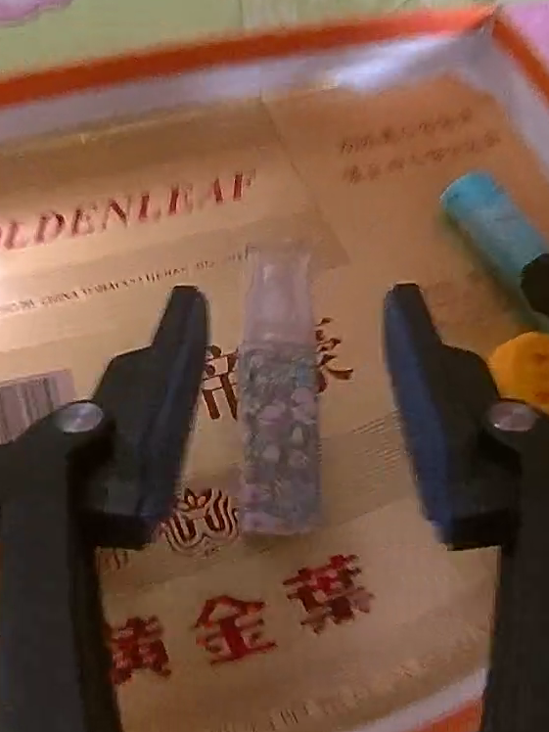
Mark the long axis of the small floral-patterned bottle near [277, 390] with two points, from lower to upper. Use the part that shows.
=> [281, 536] and [274, 243]
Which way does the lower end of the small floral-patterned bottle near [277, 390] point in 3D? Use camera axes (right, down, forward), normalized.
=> [0.01, 0.96, -0.28]
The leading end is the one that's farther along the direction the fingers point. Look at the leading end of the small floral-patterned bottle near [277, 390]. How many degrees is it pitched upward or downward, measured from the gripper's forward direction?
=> 37° upward
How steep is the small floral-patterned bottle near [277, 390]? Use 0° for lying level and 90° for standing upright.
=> 5°
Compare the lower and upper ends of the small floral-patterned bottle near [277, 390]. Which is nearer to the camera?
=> The lower end
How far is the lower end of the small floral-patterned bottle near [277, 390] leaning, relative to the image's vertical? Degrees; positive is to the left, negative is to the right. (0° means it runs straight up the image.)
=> -1
